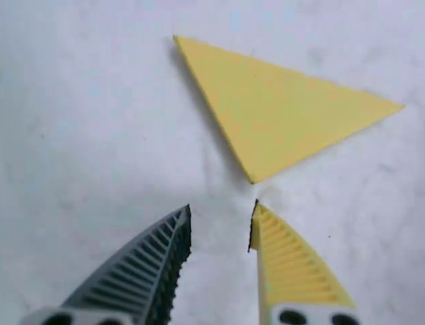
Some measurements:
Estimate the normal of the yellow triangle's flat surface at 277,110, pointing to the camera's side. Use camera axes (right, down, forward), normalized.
(-0.01, 0.06, -1.00)
